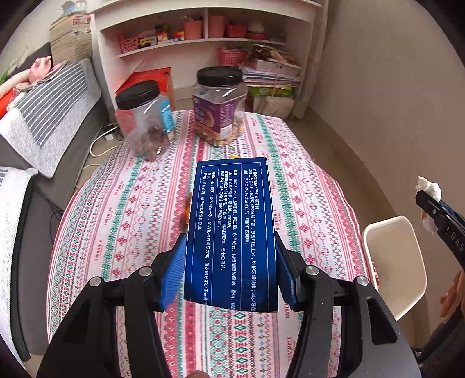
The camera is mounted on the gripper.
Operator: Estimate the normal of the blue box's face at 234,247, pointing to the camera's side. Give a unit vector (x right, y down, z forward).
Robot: x=-0.23, y=-0.53, z=-0.82
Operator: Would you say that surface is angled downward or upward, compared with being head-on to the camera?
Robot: up
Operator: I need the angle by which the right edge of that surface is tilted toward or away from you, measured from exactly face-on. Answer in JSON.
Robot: {"direction": "toward", "degrees": 13}
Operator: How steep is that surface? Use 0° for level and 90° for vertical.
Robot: 16°
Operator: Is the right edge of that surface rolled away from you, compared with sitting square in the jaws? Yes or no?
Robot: no
